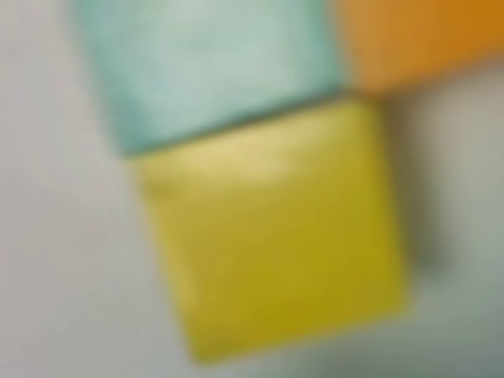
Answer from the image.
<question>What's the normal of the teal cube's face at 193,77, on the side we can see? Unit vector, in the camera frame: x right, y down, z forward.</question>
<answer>x=-0.18, y=0.10, z=-0.98</answer>
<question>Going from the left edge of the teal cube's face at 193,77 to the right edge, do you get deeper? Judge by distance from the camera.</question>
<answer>no</answer>
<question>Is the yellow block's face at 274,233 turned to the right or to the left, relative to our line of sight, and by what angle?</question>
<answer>9° left</answer>
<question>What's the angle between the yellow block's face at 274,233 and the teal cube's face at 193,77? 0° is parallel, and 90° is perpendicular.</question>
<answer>2°</answer>
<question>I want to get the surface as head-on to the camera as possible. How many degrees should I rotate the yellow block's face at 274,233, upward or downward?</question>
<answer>turn it 10° up</answer>
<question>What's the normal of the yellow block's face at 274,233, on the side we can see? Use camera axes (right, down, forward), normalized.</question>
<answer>x=-0.18, y=0.13, z=-0.98</answer>
